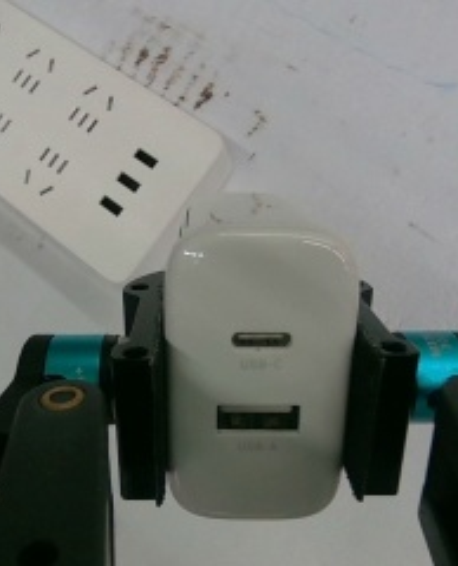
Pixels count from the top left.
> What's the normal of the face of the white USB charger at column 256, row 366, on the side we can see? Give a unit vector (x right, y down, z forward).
(0.07, 0.26, -0.96)
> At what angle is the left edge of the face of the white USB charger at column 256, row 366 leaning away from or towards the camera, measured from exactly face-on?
towards the camera by 7 degrees
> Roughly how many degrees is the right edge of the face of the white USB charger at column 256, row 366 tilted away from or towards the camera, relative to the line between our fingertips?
towards the camera by 1 degree
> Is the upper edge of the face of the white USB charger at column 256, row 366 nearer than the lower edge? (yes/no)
yes
